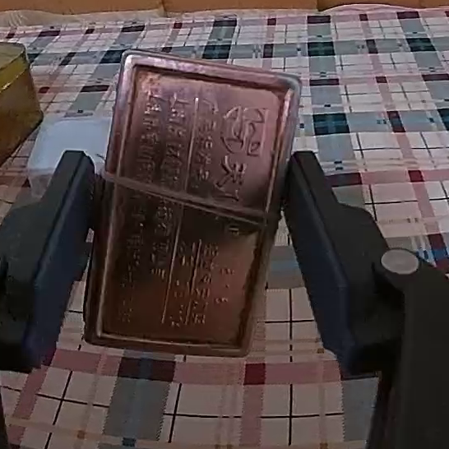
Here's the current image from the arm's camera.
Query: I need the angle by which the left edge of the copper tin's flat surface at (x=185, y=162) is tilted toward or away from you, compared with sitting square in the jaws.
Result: 2° toward.
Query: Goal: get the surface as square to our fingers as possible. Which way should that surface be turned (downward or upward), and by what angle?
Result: Turn it 23° down.
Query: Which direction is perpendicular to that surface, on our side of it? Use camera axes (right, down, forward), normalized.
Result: (0.12, 0.24, -0.96)
